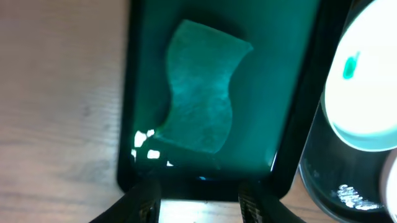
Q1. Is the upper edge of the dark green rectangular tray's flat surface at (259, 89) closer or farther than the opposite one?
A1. Closer.

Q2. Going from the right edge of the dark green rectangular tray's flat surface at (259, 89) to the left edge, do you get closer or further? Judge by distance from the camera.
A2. Closer.

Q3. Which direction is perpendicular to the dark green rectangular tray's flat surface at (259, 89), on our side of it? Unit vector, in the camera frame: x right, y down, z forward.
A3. [0.15, 0.27, -0.95]

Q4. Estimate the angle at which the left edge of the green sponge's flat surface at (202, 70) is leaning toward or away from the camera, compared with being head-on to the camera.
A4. 7° toward the camera.

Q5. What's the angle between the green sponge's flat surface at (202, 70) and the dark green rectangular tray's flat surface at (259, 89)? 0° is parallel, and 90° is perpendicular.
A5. 2°.

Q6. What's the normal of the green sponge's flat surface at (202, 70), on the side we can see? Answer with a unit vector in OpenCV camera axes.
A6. [0.11, 0.27, -0.96]

